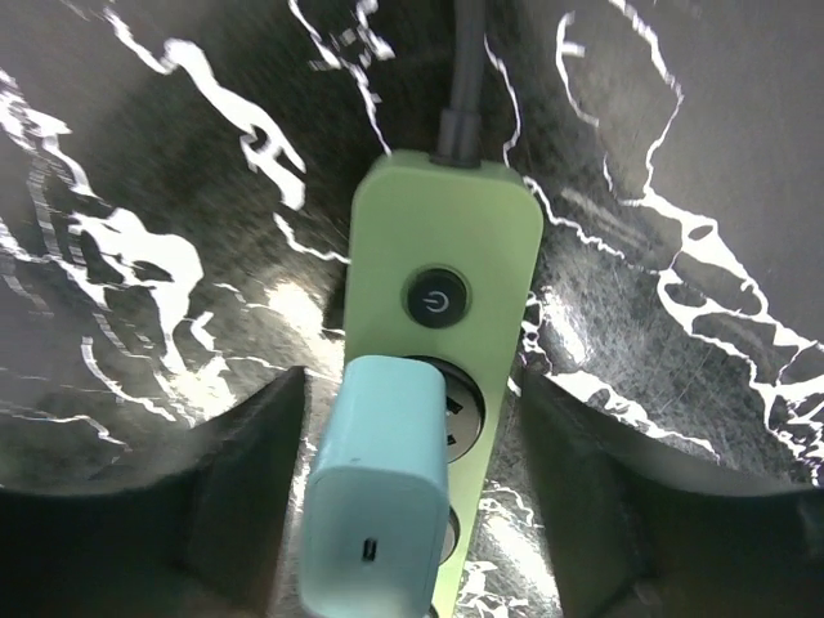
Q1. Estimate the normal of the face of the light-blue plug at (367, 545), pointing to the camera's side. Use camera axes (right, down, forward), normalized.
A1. (-0.03, 0.36, -0.93)

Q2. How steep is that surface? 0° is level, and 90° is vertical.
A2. 3 deg

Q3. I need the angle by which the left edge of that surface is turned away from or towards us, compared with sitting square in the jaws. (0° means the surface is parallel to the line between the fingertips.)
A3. Away from us by 1 deg

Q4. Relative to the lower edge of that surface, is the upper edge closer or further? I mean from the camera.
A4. Closer

